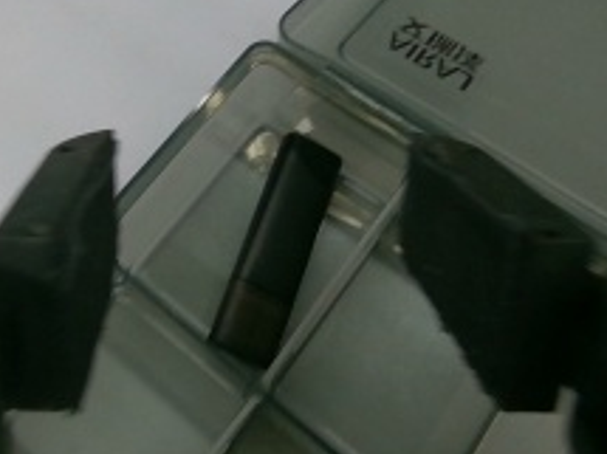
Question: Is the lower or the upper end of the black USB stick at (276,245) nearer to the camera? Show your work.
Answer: Ends: lower (237,356); upper (313,139)
Axis, upper to lower (right, down, forward): (-0.31, 0.91, -0.28)
Result: Lower.

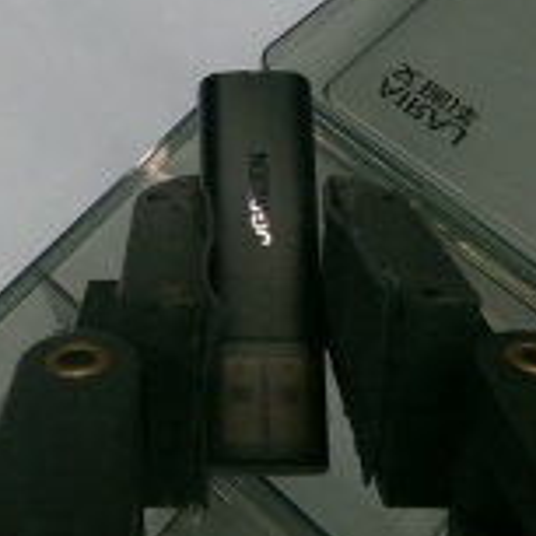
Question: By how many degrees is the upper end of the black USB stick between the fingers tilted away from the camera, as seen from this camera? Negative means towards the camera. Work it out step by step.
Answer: Ends: upper (258,73); lower (271,471)
Axis, lower to upper (right, down, forward): (-0.03, -0.95, 0.30)
Result: 18

